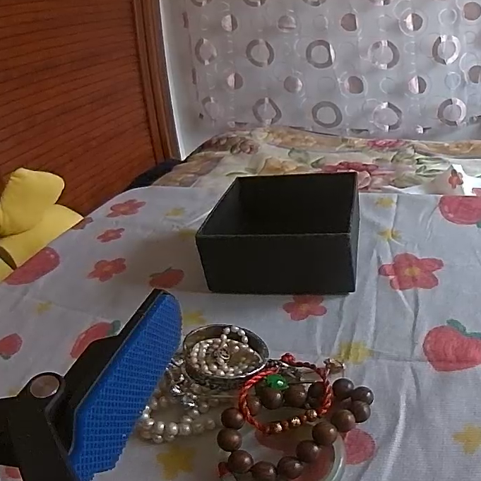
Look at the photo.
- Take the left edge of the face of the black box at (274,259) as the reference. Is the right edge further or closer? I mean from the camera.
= closer
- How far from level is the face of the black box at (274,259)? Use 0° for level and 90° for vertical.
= 89°
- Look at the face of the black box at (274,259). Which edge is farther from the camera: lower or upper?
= lower
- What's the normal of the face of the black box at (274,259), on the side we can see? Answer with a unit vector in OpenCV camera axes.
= x=-0.26, y=0.50, z=-0.83
